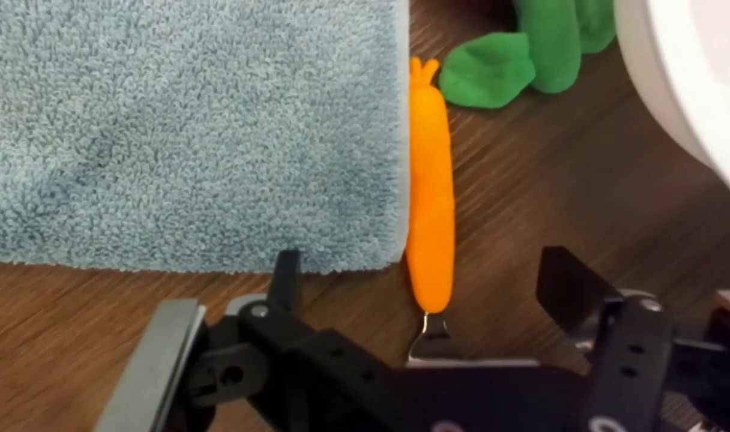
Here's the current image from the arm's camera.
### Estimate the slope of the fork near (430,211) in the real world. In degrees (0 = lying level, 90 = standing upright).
4°

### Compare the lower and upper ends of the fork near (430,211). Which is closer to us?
upper

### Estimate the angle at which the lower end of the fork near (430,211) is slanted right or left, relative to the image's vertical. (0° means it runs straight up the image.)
1° right

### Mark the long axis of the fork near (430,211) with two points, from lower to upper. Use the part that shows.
(433,365) and (427,56)

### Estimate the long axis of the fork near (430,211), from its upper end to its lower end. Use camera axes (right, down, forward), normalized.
[0.04, 0.99, 0.15]

